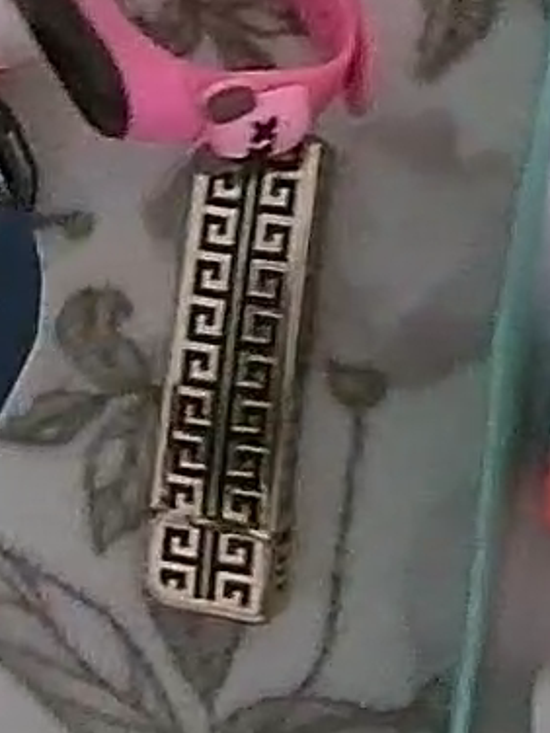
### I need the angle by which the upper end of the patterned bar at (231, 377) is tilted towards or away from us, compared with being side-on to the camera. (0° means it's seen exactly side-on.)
5° towards us.

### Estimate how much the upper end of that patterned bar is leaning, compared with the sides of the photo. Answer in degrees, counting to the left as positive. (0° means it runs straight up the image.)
-7

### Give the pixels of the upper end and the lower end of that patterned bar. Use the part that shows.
(263, 130) and (206, 621)

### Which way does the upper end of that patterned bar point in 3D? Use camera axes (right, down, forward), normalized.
[0.13, -0.99, -0.08]

